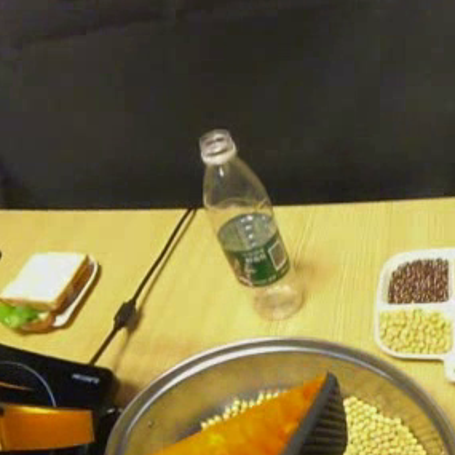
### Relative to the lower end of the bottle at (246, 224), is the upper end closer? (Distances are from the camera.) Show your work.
Ends: upper (212, 130); lower (286, 316)
Axis, lower to upper (right, down, forward): (-0.31, -0.86, -0.41)
Result: Yes.

